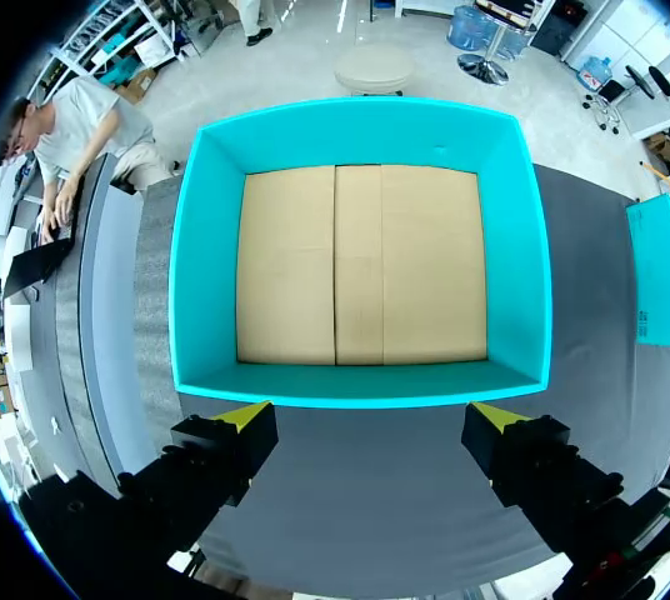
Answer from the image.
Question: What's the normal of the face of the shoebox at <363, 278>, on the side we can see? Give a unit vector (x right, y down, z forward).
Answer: [-0.13, -0.03, -0.99]

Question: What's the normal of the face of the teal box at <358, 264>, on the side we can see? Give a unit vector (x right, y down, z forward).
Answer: [-0.13, -0.03, -0.99]

